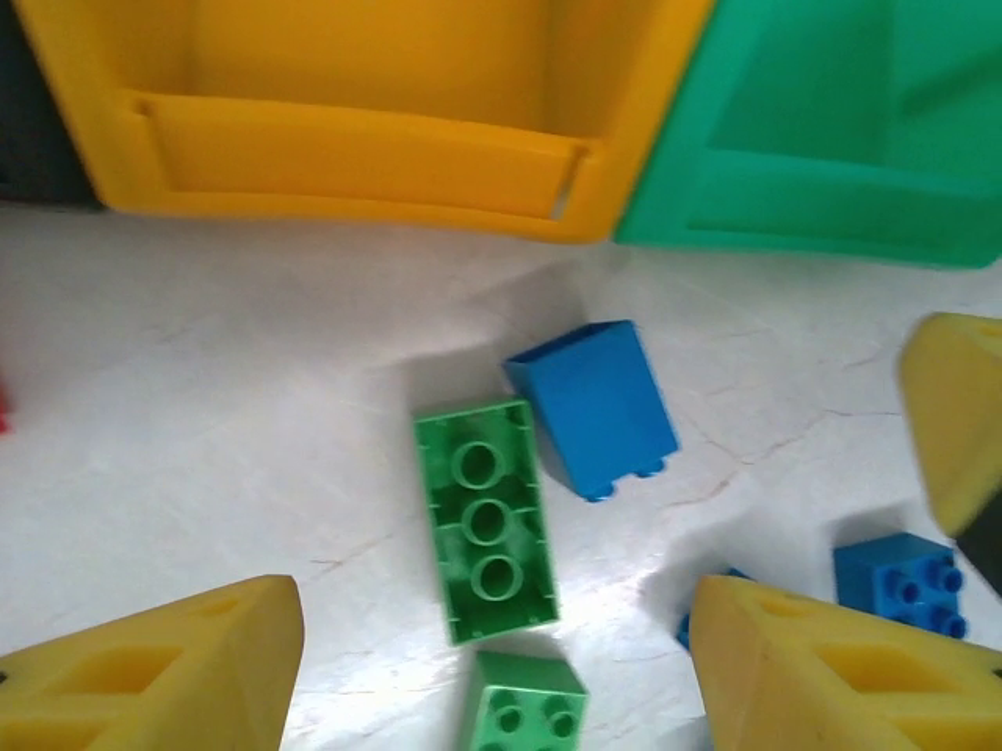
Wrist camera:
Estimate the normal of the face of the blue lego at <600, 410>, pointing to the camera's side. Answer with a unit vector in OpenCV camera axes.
(0.22, 0.06, -0.97)

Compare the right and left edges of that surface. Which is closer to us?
the left edge

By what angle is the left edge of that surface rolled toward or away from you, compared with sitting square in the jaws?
12 deg toward me

